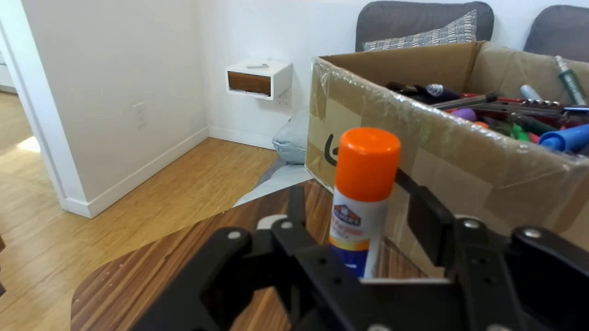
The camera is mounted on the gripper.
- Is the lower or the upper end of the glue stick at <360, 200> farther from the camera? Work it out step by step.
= Ends: upper <369, 128>; lower <352, 276>
Axis, lower to upper (right, down, forward): x=0.00, y=-0.88, z=-0.48
Result: Lower.
